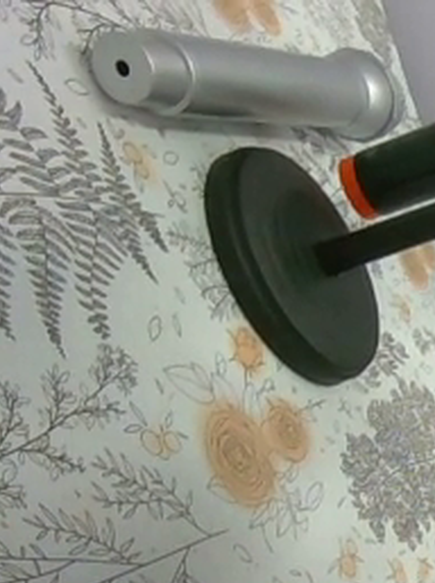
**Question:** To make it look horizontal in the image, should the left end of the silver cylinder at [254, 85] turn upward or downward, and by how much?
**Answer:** turn it downward by 8°

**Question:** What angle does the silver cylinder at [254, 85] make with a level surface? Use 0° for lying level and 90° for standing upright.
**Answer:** 4°

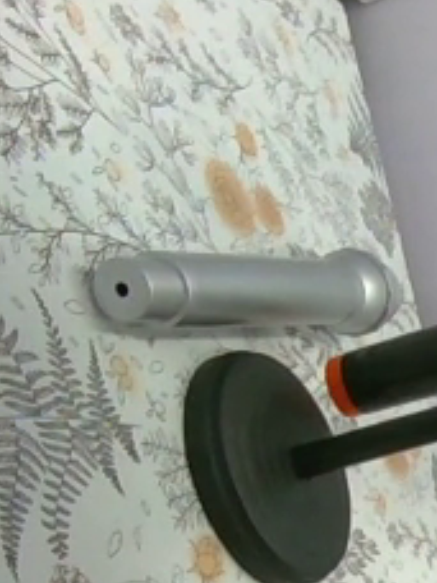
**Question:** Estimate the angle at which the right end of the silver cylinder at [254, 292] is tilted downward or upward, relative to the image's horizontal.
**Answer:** downward by 1°

